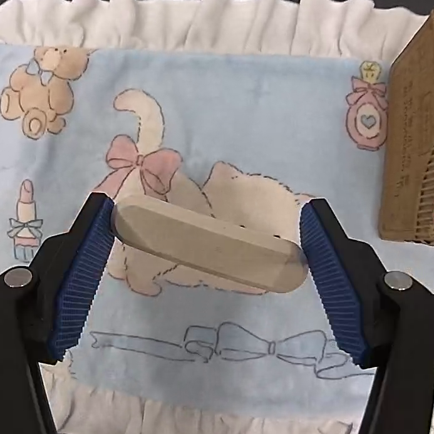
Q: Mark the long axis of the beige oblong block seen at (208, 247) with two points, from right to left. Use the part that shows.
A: (306, 276) and (112, 211)
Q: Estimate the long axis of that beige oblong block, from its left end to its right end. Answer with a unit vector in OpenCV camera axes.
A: (0.94, 0.33, 0.08)
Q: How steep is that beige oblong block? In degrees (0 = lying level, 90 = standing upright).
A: 11 degrees.
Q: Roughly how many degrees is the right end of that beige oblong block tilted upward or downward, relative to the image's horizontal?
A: 19 degrees down.
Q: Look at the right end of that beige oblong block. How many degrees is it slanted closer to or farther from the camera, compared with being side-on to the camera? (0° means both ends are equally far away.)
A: 5 degrees farther.
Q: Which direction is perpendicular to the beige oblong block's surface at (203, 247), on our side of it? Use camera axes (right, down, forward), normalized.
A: (0.00, 0.25, -0.97)
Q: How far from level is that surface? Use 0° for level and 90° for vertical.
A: 20 degrees.
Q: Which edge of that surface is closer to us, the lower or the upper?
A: Upper.
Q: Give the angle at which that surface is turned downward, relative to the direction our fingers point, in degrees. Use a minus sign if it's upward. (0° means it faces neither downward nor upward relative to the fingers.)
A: -17
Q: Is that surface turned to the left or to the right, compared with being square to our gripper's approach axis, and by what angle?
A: 2 degrees left.
